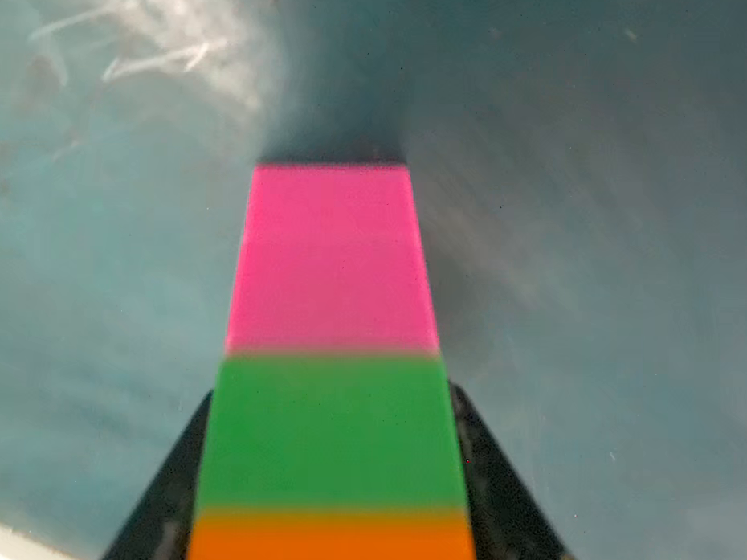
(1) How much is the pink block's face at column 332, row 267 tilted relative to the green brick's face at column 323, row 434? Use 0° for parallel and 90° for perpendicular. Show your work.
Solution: Normal (right, down, forward): [0.09, -0.62, -0.78]
Other normal: [0.10, -0.57, -0.81]
Result: 3 deg
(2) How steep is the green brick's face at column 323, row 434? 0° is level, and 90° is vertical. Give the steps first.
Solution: Normal (right, down, forward): [0.10, -0.57, -0.81]
Up: [0.10, 0.75, -0.65]
Result: 84 deg
